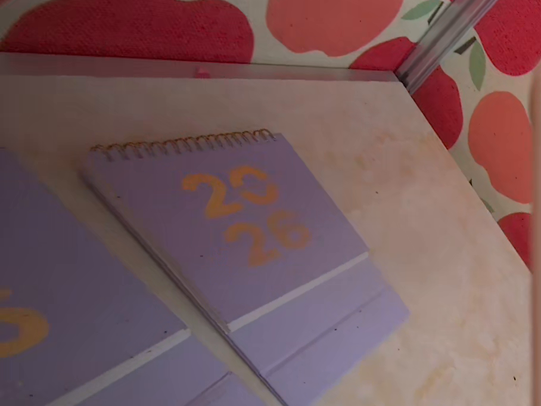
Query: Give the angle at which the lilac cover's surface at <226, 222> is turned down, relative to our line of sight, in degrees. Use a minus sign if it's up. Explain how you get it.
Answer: Normal (right, down, forward): [0.43, -0.55, -0.72]
Result: -35
